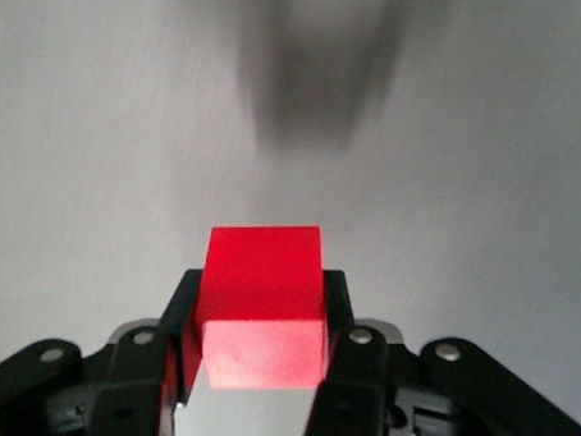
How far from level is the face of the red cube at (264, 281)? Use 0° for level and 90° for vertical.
88 degrees
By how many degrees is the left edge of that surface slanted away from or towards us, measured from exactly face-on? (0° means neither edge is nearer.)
3 degrees away from us
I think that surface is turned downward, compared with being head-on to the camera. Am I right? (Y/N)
N
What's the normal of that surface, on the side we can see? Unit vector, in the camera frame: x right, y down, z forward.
[0.00, -0.70, -0.72]
